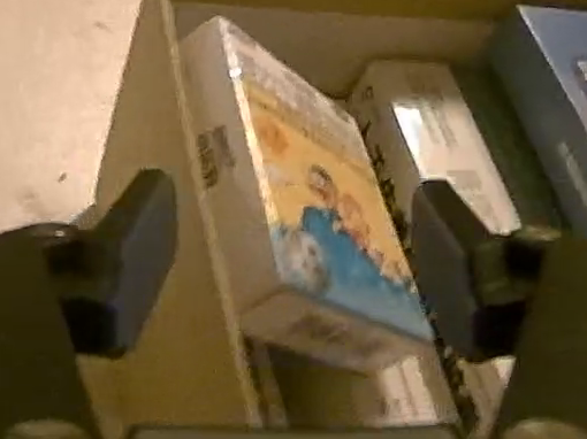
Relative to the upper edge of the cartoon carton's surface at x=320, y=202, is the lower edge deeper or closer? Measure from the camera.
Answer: Closer.
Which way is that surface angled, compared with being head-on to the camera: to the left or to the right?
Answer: Right.
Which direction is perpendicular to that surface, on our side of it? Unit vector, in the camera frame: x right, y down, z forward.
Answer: x=0.77, y=-0.42, z=-0.48
